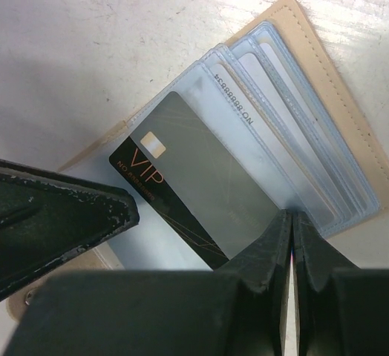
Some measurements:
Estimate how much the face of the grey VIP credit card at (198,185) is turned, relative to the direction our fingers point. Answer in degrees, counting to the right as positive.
-10

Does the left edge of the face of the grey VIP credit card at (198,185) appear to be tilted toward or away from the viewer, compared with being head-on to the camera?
away

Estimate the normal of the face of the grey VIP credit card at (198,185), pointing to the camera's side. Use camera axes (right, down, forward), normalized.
[-0.42, 0.31, -0.85]

